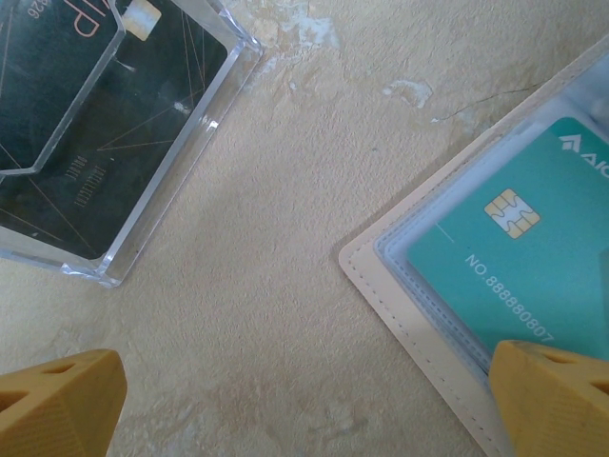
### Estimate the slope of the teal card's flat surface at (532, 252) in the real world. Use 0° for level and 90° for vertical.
7 degrees

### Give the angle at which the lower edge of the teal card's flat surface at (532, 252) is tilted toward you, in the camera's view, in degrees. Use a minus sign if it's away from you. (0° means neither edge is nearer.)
3

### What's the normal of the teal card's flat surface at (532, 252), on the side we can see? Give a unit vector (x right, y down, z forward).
[-0.35, -0.11, -0.93]

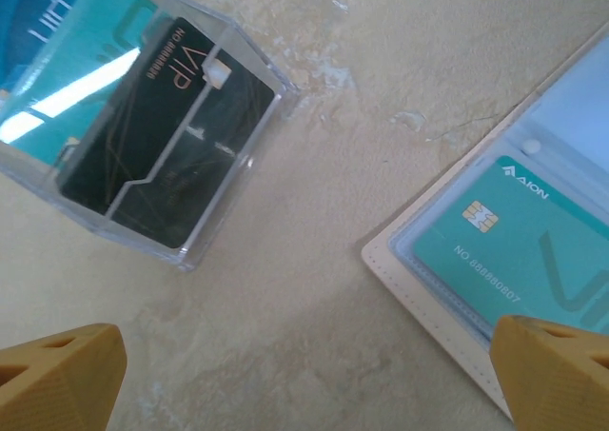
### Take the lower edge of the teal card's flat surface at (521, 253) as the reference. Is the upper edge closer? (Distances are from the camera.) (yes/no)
no

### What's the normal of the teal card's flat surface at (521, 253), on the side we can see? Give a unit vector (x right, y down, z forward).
[-0.28, -0.24, -0.93]

